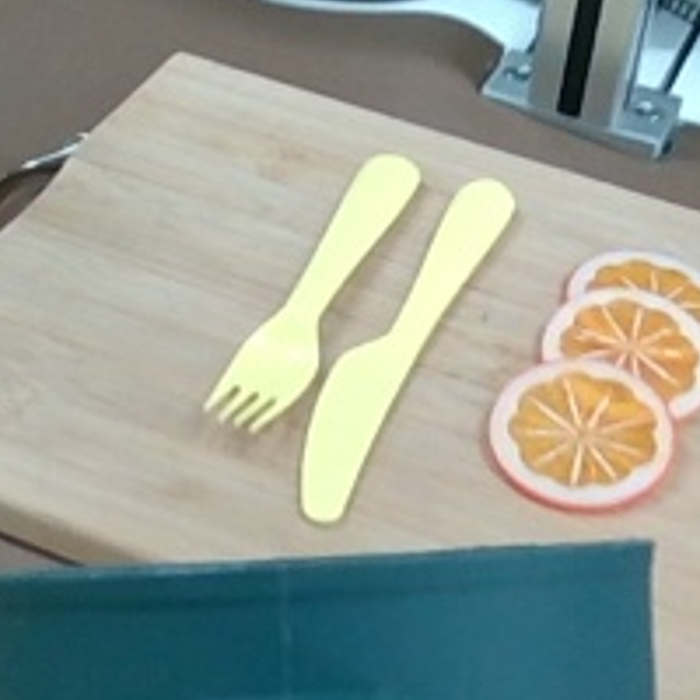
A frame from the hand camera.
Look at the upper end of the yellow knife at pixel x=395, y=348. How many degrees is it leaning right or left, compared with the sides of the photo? right by 33°
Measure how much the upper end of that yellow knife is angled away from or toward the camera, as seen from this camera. away by 45°
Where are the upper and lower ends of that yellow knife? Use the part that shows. x=499, y=184 and x=292, y=509
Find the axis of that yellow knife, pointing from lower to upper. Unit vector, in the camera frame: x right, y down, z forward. [0.41, -0.60, 0.68]
